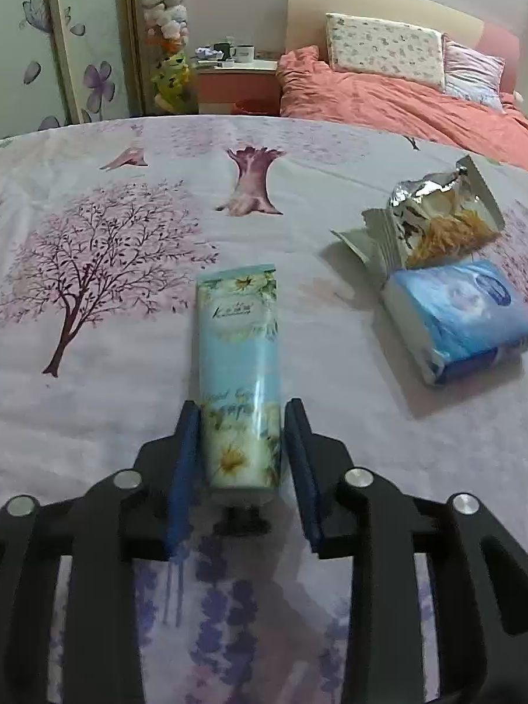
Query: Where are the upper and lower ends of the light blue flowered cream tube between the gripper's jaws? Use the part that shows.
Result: column 236, row 265 and column 241, row 505
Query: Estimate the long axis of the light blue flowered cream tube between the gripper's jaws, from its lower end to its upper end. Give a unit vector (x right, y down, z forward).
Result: (-0.06, -0.81, 0.59)
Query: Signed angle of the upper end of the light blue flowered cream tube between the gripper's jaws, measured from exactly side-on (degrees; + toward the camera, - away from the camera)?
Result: -35
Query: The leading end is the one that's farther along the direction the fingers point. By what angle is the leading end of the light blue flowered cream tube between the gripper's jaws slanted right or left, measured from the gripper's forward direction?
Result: 2° left.
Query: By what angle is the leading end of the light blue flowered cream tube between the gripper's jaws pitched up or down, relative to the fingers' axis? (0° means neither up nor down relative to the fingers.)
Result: 35° up.
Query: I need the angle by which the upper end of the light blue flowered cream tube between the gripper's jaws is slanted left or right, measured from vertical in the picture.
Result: 1° left.
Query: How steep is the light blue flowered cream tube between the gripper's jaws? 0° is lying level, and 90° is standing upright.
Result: 3°.
